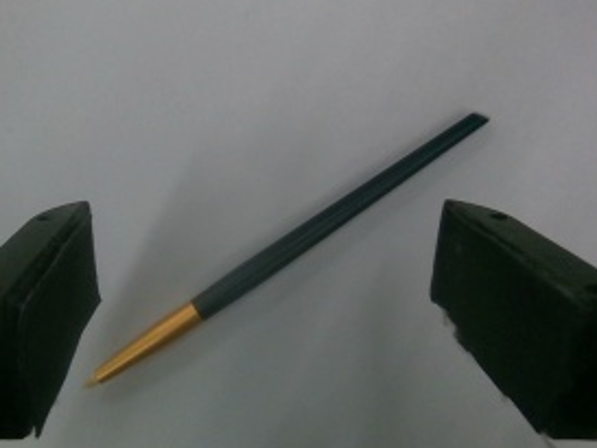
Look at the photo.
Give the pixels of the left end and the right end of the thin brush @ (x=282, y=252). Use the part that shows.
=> (x=90, y=381) and (x=483, y=115)
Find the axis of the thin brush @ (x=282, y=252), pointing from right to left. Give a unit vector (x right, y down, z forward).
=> x=-0.81, y=0.56, z=-0.17
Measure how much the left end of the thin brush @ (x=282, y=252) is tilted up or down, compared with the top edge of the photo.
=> 34° down
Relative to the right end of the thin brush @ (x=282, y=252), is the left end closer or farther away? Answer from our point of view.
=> closer
